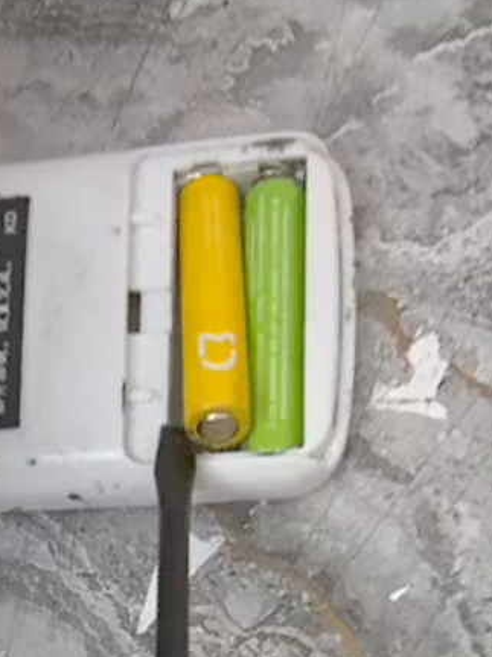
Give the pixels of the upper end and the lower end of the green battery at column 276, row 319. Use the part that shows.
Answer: column 274, row 175 and column 278, row 452
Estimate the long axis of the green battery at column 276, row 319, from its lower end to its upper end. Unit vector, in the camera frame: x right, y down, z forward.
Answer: (-0.03, -0.93, 0.38)
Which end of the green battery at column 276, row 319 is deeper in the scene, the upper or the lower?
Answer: the upper end
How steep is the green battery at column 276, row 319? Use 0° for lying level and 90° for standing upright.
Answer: 6 degrees
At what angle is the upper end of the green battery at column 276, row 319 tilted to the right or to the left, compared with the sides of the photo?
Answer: to the left by 1 degree
